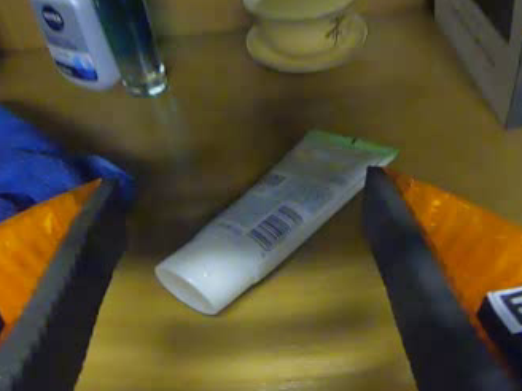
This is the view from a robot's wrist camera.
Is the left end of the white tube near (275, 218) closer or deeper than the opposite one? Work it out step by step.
Ends: left (179, 301); right (364, 129)
Axis, right to left (right, down, forward): [-0.57, 0.59, -0.57]
Result: Closer.
